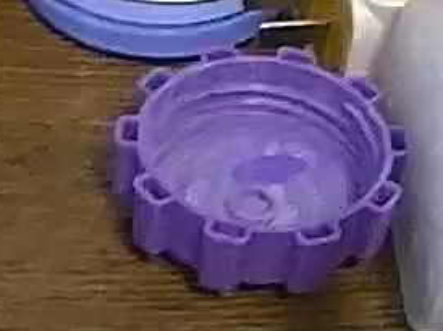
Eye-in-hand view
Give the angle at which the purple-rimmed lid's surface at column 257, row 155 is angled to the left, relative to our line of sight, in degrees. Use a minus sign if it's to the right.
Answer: -12
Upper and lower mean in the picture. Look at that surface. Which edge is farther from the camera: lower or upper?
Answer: upper
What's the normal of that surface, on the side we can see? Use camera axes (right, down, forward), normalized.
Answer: x=0.15, y=-0.62, z=-0.77
